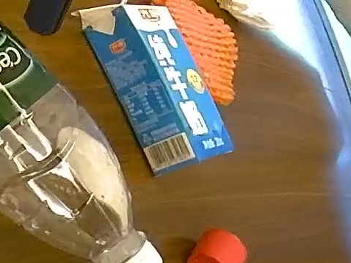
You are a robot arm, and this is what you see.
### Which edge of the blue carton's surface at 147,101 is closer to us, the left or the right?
right

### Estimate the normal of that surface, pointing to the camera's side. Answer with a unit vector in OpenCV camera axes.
x=-0.48, y=0.09, z=-0.87

